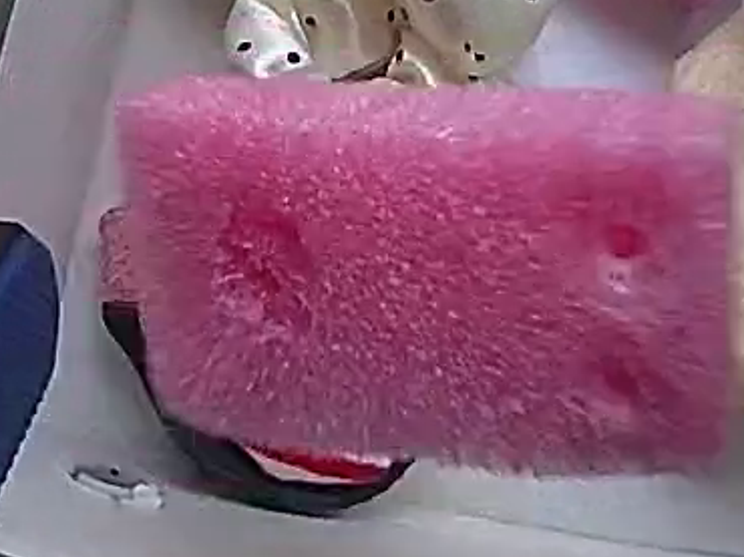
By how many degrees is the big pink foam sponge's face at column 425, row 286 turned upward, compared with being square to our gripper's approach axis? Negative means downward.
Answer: 9
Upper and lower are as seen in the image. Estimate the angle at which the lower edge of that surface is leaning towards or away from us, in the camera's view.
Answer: 24 deg away
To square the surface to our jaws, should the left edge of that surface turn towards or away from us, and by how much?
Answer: turn it 3 deg towards us
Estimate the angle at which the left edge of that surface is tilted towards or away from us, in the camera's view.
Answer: 3 deg away
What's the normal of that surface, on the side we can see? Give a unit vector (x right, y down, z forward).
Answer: [-0.09, 0.39, -0.92]
